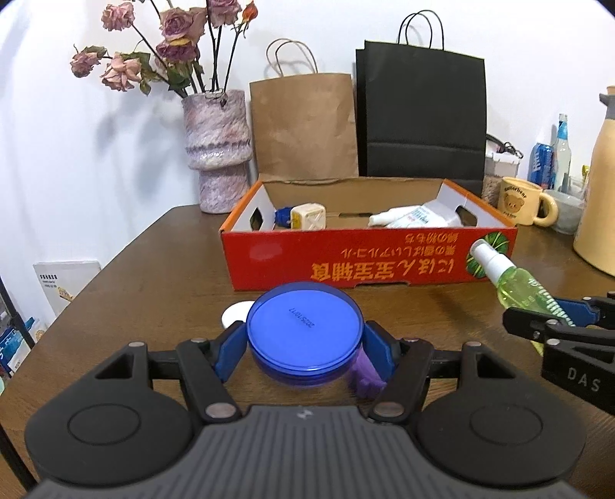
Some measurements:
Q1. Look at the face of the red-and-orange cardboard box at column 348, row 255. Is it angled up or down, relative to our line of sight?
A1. down

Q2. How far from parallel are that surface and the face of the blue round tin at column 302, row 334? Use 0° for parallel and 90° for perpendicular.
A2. 86°

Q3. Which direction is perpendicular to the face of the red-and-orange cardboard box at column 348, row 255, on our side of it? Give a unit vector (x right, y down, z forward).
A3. (-0.01, 0.50, -0.86)

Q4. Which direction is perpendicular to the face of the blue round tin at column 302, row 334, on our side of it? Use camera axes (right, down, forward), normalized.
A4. (-0.04, -0.82, -0.57)

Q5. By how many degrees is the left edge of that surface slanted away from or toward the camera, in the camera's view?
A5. away by 4°

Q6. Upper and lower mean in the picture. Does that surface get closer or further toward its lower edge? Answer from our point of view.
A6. closer

